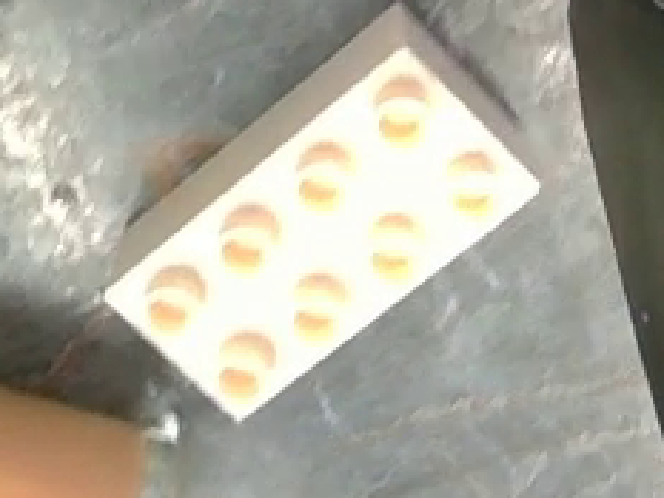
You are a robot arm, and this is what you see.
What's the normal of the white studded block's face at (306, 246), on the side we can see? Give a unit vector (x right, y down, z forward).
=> [-0.03, 0.51, -0.86]
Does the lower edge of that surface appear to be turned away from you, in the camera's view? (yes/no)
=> Yes
